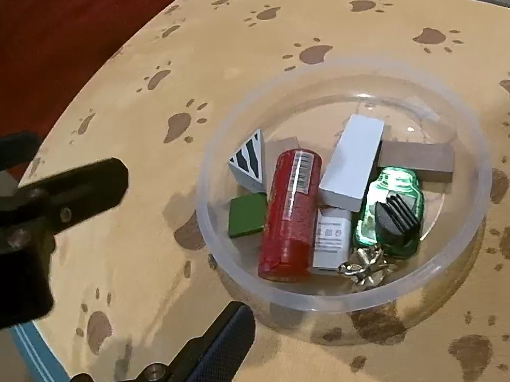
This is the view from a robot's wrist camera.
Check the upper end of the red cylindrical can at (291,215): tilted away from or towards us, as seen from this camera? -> Away from us.
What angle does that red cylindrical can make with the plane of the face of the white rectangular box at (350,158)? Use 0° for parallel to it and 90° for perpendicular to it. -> 12°.
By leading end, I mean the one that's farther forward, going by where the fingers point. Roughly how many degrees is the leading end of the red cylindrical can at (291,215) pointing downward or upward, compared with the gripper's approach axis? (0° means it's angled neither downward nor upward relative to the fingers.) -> 51° upward.
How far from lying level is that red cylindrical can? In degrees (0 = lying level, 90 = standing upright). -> 3°.
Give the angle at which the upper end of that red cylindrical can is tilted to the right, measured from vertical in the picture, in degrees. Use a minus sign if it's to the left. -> 9
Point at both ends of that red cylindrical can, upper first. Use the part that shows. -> (302,148) and (282,281)
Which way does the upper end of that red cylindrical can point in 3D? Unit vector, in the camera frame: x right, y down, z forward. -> [0.20, -0.88, 0.42]
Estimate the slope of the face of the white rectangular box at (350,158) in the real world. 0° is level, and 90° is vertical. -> 13°.
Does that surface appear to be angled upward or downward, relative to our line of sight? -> Upward.
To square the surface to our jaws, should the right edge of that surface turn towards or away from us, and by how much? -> Turn it 8° towards us.
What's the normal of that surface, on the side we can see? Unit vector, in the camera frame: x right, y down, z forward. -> [-0.17, -0.64, -0.75]
